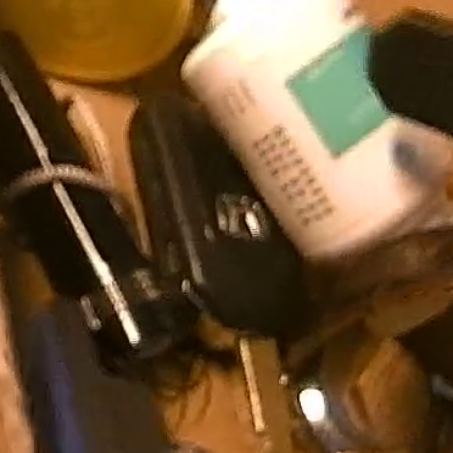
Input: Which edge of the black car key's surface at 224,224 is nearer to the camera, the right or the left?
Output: left
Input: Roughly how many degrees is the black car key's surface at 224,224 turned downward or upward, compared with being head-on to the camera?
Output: 33° up
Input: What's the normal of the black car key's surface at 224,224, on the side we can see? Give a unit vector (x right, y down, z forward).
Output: (0.33, -0.52, -0.79)
